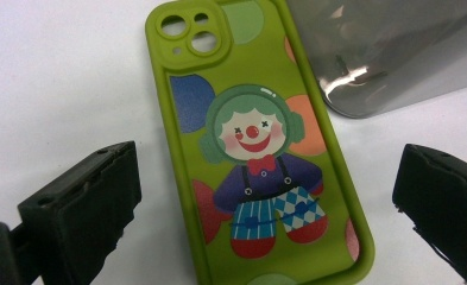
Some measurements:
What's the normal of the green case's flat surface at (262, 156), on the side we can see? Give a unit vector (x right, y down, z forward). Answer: [0.01, -0.24, -0.97]
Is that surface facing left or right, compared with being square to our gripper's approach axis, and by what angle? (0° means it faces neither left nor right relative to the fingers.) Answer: 3 deg right
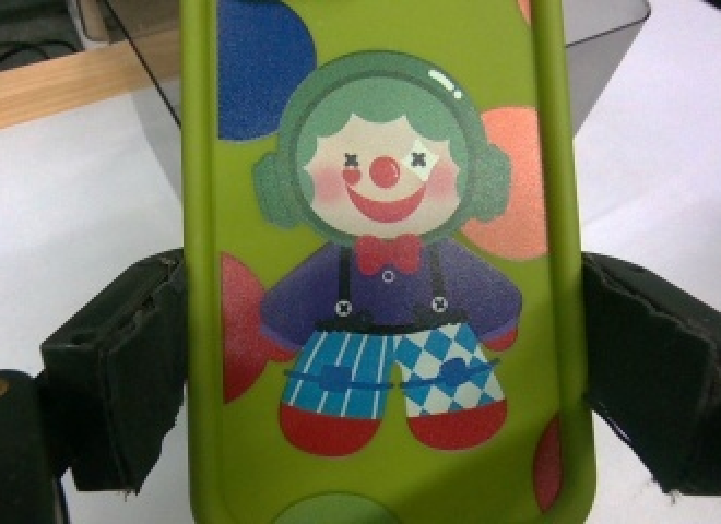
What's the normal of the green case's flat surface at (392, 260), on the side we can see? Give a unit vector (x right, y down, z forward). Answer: [0.09, -0.07, -0.99]
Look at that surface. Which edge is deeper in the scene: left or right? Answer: right
